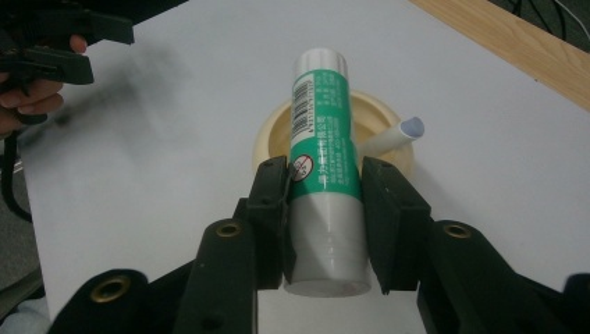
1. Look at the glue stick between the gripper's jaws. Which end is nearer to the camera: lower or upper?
The lower end
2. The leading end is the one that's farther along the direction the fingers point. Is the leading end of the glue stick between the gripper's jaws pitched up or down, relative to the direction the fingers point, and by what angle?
Up by 44°
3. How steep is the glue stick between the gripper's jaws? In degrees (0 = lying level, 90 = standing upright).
1°
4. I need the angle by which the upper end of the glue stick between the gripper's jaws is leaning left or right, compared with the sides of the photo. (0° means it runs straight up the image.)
Left by 3°
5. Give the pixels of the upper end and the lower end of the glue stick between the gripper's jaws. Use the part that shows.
<316, 49> and <331, 295>
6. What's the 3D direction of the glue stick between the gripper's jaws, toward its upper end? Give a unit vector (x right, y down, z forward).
[-0.01, -0.88, 0.47]
